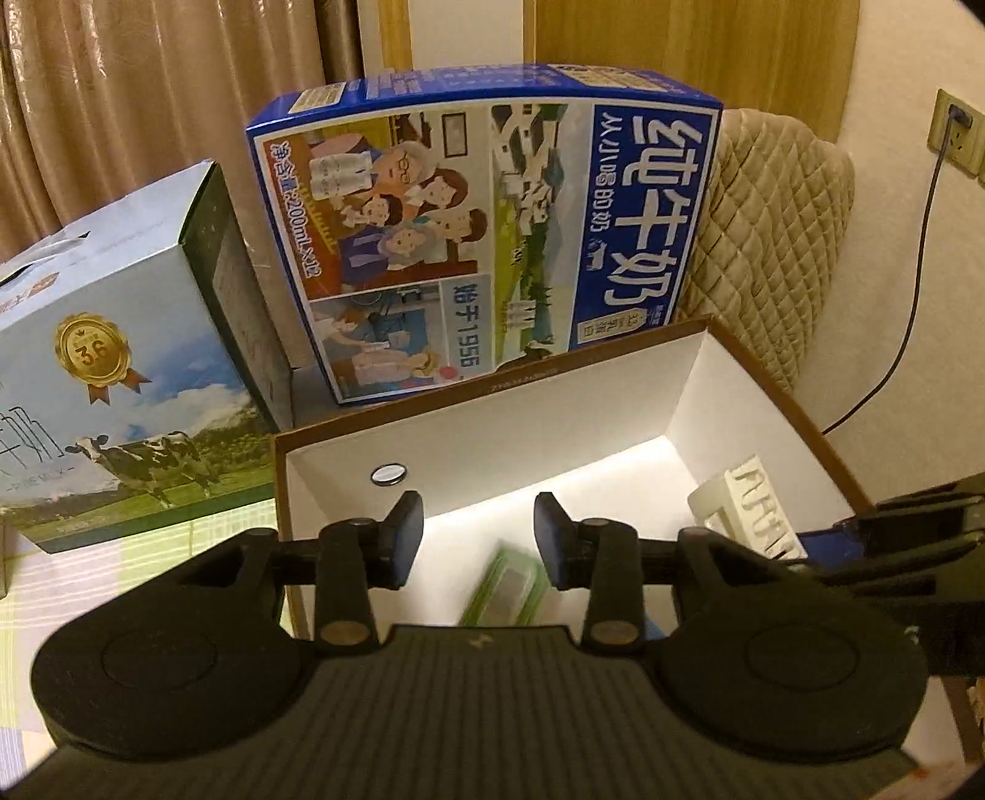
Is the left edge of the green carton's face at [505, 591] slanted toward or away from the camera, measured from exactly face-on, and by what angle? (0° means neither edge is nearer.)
0 deg
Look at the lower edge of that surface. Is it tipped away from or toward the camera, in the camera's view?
toward
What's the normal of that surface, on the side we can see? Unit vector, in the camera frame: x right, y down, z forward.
(-0.02, -0.67, -0.75)
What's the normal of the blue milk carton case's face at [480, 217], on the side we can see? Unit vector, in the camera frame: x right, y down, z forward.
(0.21, 0.74, -0.64)
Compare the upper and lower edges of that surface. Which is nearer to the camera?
upper
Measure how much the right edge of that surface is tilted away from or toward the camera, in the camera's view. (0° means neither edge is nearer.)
away by 12 deg
